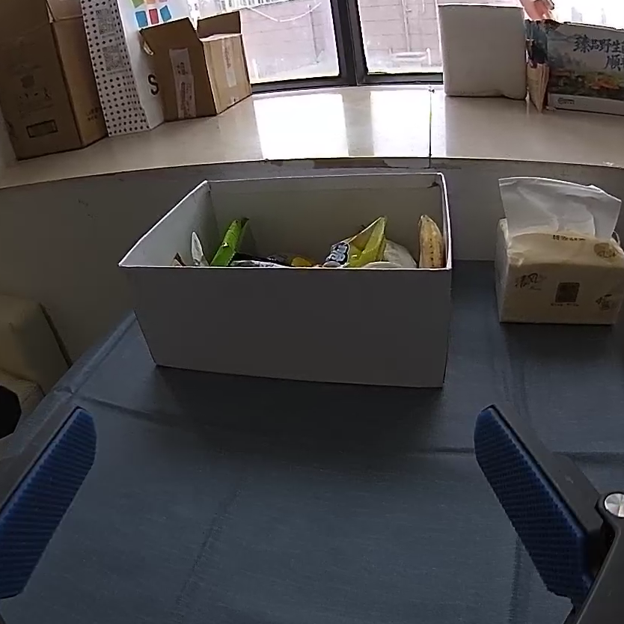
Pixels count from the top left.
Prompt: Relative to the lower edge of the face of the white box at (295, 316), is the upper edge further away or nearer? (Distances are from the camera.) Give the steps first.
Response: Normal (right, down, forward): (-0.18, 0.58, -0.79)
Result: Nearer

